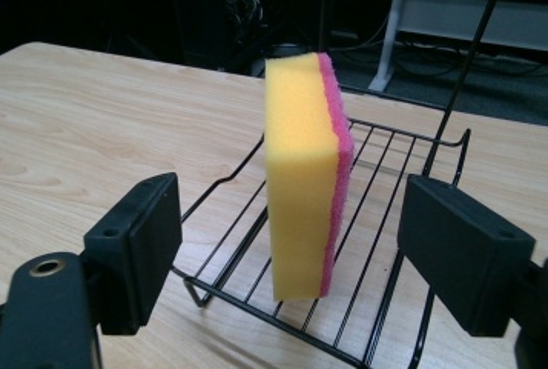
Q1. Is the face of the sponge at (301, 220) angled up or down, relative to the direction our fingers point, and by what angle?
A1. down by 28 degrees

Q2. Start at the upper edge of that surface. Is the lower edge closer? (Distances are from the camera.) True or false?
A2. false

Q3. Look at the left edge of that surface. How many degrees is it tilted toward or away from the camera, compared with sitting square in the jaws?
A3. 0 degrees

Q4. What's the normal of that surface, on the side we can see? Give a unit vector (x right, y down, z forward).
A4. [0.02, 0.71, -0.70]

